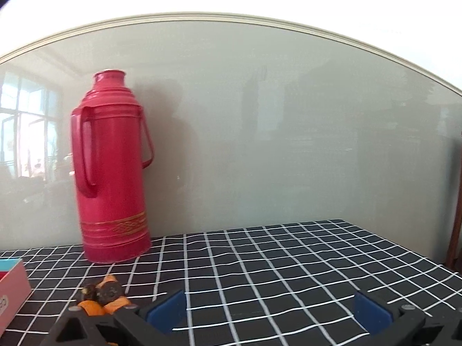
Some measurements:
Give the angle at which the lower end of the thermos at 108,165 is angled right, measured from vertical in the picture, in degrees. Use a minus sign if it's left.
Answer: 1
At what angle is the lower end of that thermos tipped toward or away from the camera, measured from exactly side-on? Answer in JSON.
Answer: {"direction": "away", "degrees": 2}
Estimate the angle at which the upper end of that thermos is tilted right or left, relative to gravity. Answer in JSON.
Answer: {"direction": "right", "degrees": 2}
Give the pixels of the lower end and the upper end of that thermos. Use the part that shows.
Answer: 118,262 and 113,69
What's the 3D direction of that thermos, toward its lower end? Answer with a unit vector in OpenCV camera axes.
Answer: x=-0.02, y=1.00, z=0.09
